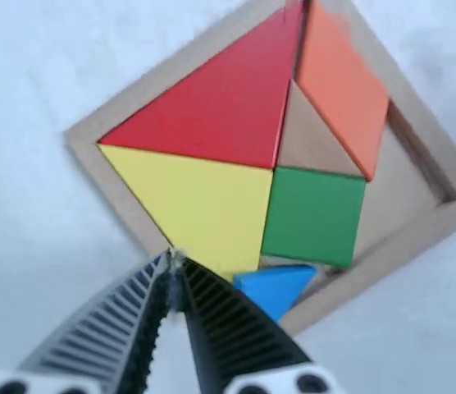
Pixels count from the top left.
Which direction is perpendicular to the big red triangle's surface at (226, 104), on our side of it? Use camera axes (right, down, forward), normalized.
x=0.07, y=0.04, z=-1.00
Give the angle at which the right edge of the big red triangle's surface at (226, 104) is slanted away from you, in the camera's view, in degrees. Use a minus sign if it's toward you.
4
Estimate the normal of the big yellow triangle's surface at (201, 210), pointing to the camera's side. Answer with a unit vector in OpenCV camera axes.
x=0.07, y=0.09, z=-0.99
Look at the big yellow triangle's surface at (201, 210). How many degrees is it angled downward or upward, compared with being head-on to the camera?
7° down.
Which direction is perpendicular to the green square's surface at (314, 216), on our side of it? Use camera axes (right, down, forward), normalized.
x=0.09, y=0.09, z=-0.99
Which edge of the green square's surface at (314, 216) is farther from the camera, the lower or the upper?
Lower.
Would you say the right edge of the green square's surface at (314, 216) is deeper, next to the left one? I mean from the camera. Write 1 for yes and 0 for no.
1
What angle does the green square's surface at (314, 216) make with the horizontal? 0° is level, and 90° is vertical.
0°.
